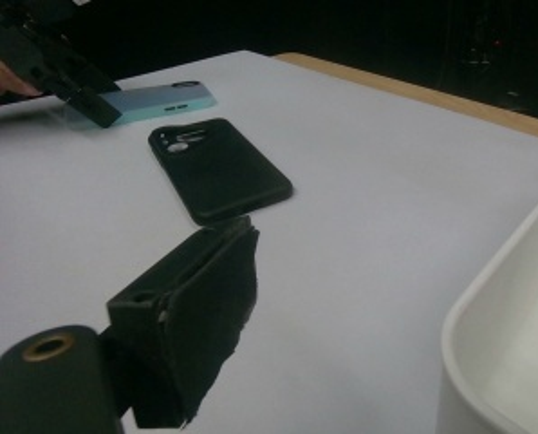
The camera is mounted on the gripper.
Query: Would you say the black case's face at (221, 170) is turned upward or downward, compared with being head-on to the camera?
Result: Up
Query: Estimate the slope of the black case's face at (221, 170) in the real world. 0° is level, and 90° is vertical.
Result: 1 degree
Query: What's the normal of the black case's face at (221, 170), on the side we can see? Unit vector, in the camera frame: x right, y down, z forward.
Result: [-0.16, -0.79, -0.60]
